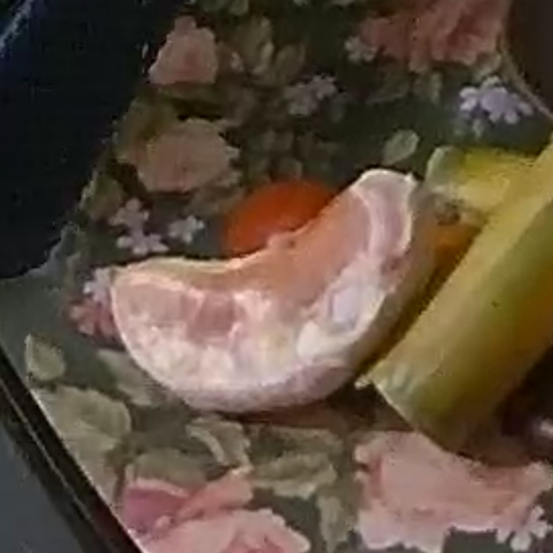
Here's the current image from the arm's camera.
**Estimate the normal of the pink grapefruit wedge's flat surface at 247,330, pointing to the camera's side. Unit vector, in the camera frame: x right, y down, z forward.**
(-0.54, -0.13, -0.83)

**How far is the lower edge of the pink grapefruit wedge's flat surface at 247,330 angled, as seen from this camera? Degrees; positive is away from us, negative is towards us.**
-7

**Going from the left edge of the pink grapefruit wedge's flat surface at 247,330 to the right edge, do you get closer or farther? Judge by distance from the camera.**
Closer.

